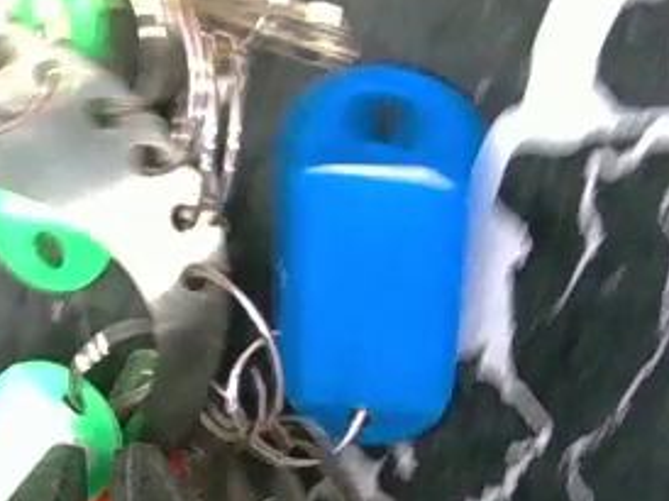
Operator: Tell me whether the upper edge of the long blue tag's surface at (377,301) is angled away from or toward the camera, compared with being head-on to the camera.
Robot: Toward the camera.
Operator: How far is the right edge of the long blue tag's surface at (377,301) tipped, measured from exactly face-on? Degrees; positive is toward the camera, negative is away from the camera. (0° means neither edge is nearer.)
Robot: 11
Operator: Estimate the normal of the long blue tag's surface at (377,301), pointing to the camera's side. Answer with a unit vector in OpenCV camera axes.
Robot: (-0.20, 0.38, -0.90)
